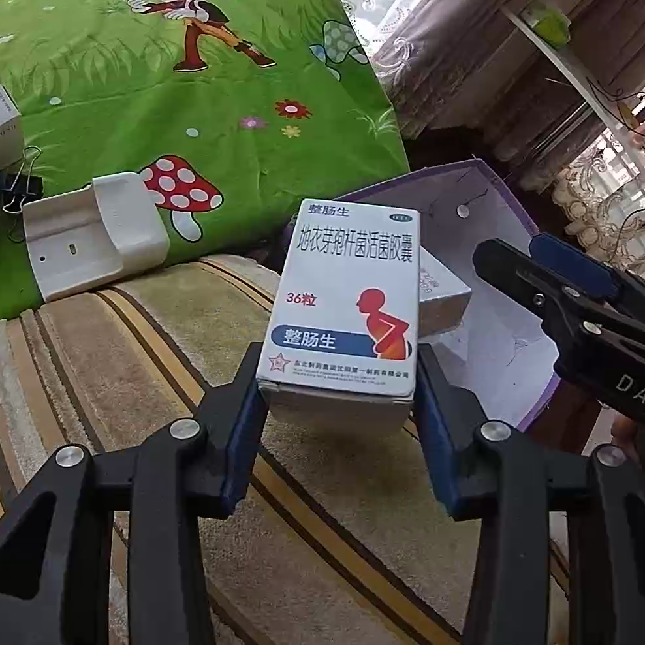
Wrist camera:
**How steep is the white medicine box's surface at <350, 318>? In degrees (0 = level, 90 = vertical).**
26°

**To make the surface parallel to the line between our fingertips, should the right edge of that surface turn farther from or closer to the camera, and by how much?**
0°

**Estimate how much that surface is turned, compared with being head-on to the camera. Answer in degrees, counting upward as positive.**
29

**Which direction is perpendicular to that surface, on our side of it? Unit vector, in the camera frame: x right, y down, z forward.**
[-0.01, -0.47, -0.88]

